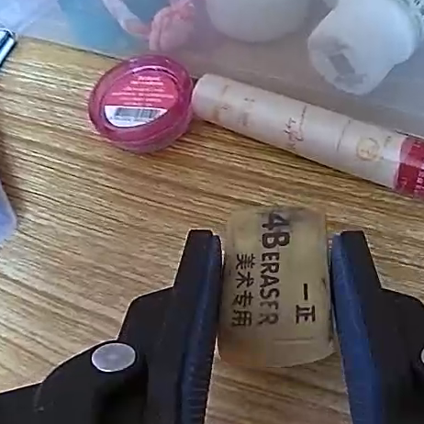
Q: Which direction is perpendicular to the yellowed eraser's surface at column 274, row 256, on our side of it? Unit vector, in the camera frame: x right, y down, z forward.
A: x=0.03, y=-0.58, z=-0.81
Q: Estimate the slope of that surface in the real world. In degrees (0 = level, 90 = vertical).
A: 15°
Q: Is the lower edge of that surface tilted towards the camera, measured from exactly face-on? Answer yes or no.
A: yes
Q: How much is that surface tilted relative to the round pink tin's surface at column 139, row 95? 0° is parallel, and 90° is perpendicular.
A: 19°
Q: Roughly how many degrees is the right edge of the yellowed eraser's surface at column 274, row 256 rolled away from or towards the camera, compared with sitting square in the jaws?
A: 6° away
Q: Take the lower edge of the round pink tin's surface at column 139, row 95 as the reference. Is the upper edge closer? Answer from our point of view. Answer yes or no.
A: no
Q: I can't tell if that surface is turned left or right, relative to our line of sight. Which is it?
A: left
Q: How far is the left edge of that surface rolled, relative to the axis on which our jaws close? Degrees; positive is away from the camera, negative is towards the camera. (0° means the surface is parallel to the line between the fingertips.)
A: 11
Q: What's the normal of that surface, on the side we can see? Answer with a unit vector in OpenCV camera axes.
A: x=-0.27, y=-0.44, z=-0.86
